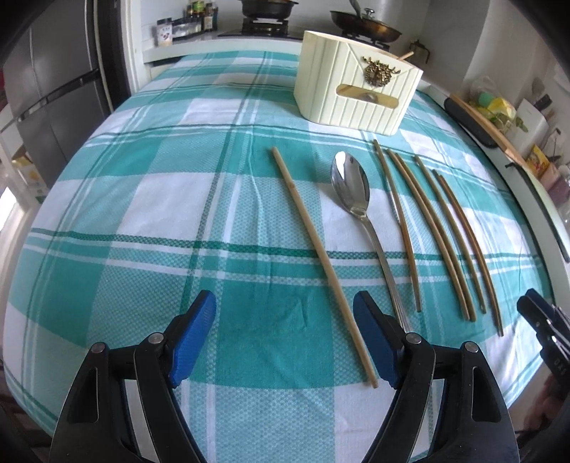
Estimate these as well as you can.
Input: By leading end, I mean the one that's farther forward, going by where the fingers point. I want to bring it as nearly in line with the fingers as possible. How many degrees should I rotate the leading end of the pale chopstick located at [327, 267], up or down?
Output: Turn it 44° down
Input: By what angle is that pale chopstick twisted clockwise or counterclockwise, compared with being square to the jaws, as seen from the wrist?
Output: 25° counterclockwise
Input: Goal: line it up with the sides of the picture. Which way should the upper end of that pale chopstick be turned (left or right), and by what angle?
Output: Turn it 23° right
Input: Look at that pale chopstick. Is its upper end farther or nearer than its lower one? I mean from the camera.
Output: Farther
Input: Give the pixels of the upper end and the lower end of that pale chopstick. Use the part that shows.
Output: [272, 147] and [375, 388]
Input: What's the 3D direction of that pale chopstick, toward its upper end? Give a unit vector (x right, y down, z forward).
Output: x=-0.31, y=-0.81, z=0.49
